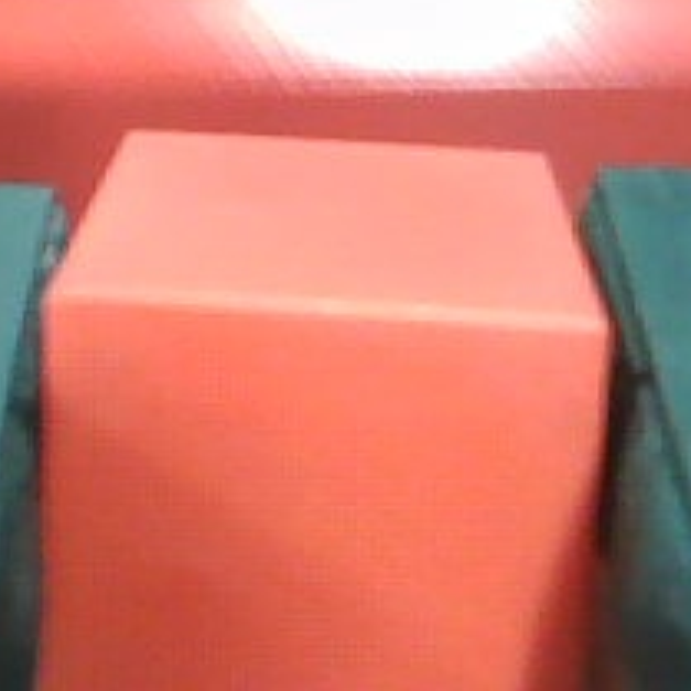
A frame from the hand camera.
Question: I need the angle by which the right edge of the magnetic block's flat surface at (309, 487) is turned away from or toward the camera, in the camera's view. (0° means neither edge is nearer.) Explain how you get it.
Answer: Normal (right, down, forward): x=-0.06, y=0.47, z=-0.88
Result: Toward the camera by 6°

